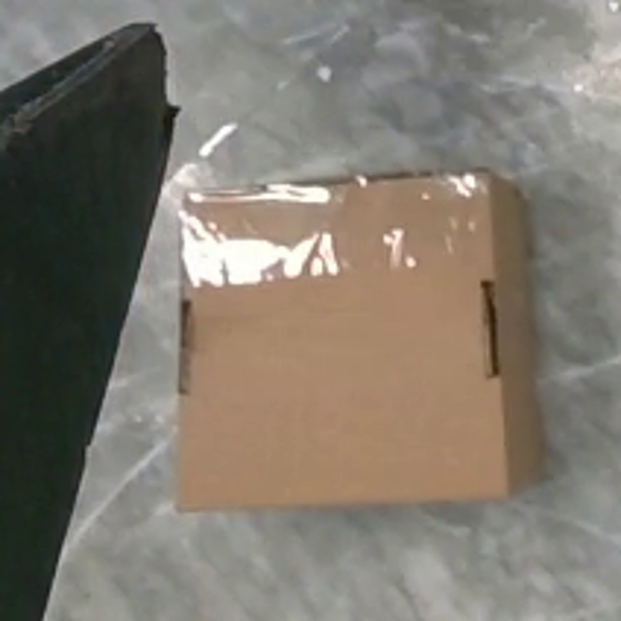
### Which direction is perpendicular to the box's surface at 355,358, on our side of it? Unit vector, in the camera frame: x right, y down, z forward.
(-0.34, -0.02, -0.94)

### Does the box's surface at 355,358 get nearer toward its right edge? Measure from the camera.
Yes.

